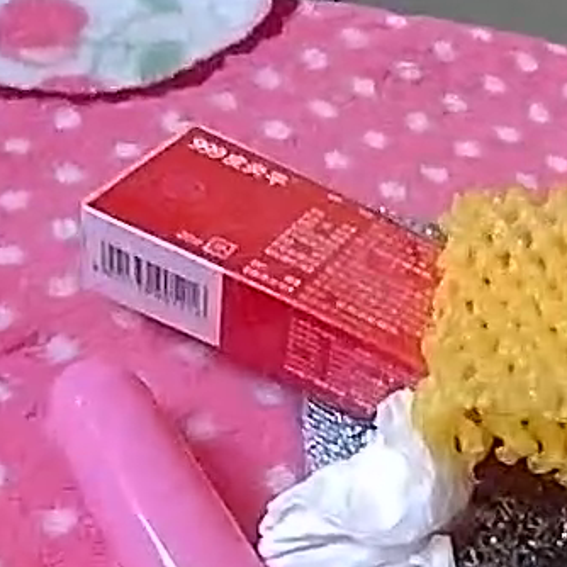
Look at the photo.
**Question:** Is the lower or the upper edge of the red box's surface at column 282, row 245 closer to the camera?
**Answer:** The lower edge

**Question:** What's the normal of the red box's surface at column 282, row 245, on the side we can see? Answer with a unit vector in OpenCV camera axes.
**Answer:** x=0.17, y=-0.74, z=-0.65

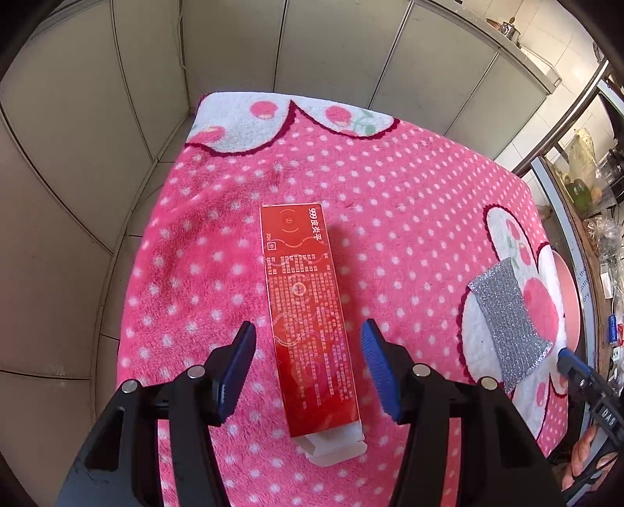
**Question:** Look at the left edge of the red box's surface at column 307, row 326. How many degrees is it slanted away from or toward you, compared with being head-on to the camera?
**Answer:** Toward me by 10 degrees

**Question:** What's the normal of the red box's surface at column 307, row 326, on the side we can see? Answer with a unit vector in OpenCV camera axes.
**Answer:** x=0.18, y=-0.42, z=-0.89

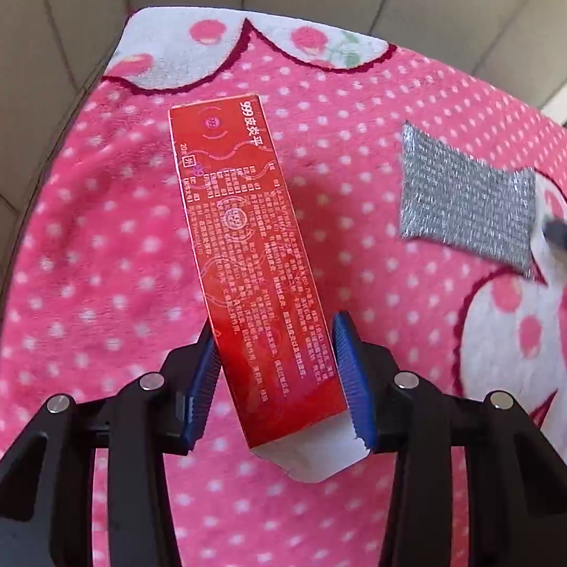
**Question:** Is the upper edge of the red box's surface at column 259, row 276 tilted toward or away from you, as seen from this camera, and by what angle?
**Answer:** Away from me by 7 degrees

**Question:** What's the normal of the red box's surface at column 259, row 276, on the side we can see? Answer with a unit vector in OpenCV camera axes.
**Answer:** x=0.19, y=-0.10, z=-0.98

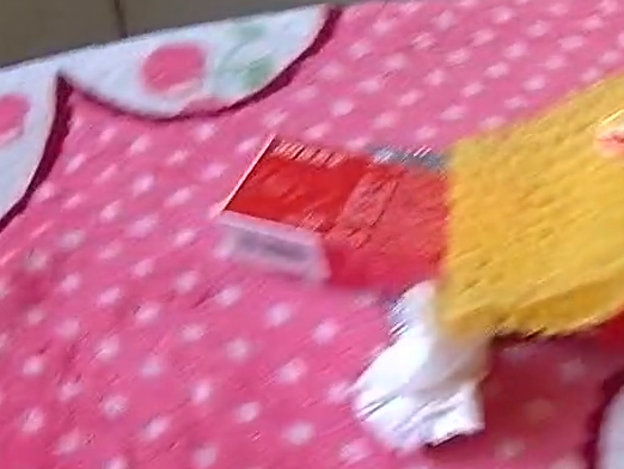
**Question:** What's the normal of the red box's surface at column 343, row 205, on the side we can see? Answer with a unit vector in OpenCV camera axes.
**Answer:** x=-0.11, y=-0.68, z=-0.73

